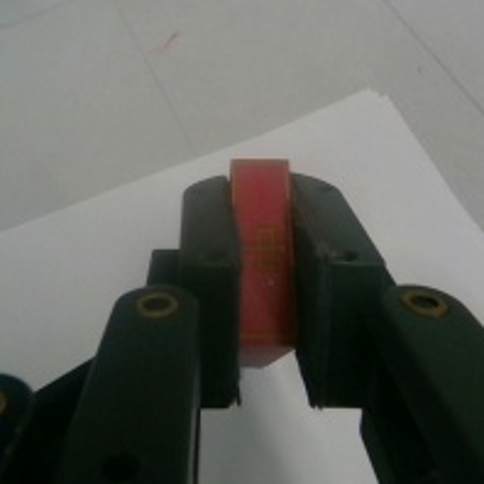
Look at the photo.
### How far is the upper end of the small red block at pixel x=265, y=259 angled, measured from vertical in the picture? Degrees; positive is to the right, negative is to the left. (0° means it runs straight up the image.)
-4

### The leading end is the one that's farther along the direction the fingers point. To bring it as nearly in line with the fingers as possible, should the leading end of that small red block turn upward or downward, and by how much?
Turn it 42° down.

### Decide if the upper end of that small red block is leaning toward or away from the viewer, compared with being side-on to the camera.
Away.

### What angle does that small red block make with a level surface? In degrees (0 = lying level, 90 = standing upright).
2°.

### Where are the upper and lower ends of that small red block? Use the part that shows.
x=258, y=158 and x=273, y=364

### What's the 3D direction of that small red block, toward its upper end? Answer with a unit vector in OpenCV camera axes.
[-0.04, -0.91, 0.41]

